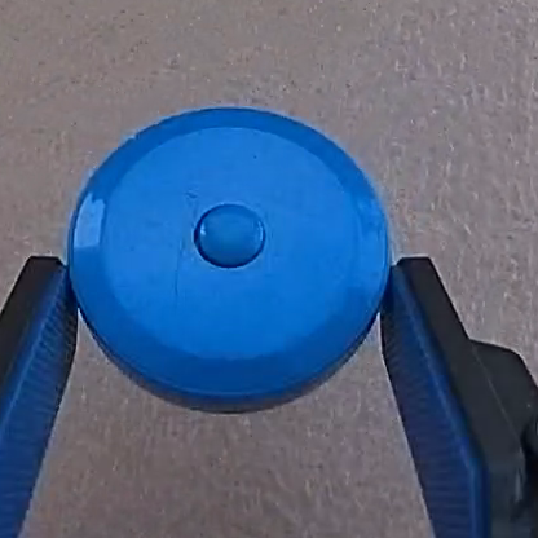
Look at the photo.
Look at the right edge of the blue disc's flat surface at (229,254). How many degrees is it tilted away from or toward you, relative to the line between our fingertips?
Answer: 0°
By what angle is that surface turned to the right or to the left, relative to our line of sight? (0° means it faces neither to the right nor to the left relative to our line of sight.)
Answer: 0°
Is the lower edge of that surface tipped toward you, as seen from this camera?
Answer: yep
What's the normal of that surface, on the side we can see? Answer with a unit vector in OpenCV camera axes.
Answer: x=0.04, y=-0.34, z=-0.94
